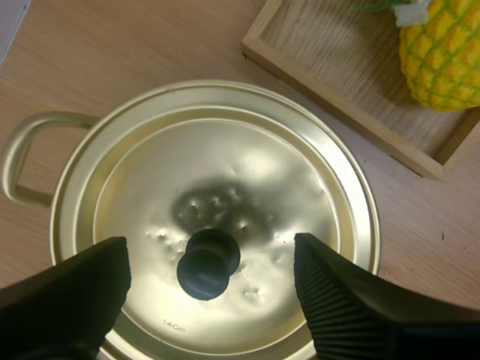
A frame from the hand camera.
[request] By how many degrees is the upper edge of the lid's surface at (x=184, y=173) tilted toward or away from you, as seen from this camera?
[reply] 6° toward.
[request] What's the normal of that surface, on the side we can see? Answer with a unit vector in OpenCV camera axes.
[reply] (-0.06, 0.12, -0.99)
